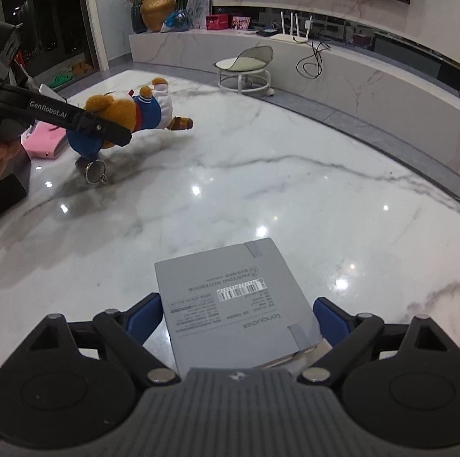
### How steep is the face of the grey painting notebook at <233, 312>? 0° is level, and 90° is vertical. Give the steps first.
Normal (right, down, forward): [0.07, -0.75, -0.66]
Up: [-0.04, -0.62, -0.78]
Result: 12 deg

